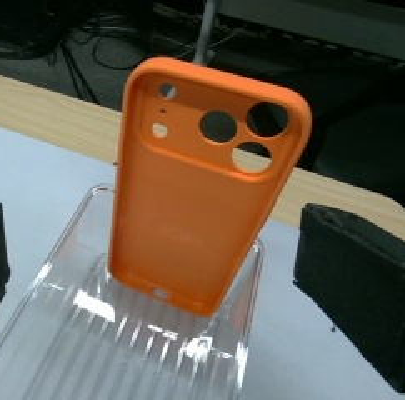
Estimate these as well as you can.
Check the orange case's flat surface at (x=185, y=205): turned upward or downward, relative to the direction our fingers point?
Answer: Down
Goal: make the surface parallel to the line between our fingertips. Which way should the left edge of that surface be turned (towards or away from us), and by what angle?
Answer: Turn it 23 degrees towards us
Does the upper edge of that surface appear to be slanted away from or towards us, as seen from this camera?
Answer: Towards
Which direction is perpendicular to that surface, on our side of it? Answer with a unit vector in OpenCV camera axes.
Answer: [-0.22, 0.61, -0.76]
